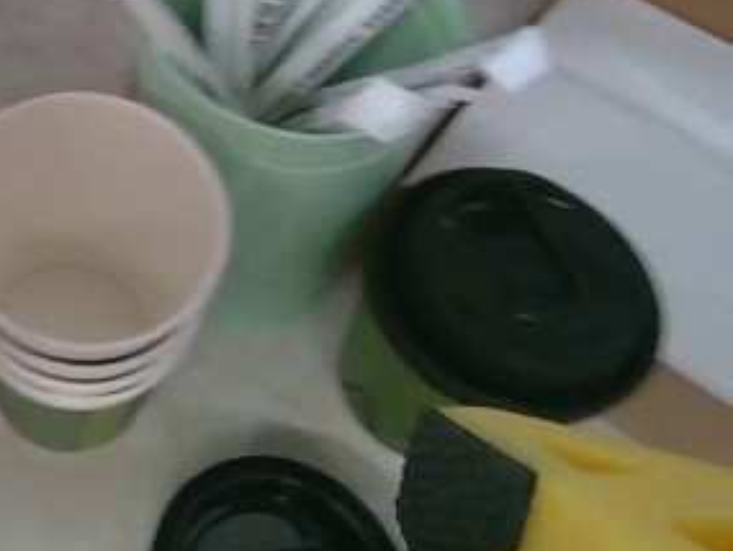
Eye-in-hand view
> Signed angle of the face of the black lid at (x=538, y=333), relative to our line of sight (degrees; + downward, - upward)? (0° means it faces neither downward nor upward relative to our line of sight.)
-23
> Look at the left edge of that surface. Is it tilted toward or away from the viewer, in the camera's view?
Toward.
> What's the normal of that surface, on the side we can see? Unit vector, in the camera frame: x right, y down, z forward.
[0.30, -0.39, -0.87]
